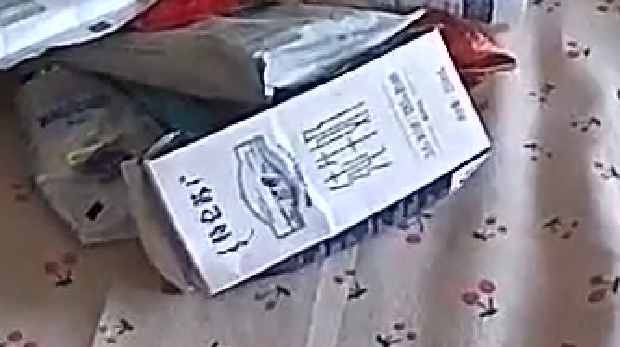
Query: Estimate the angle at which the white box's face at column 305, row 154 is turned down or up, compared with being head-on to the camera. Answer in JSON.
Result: {"direction": "none", "degrees": 0}
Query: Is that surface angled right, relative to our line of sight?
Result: Yes
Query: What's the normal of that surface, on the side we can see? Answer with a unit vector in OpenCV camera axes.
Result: (0.42, 0.01, -0.91)
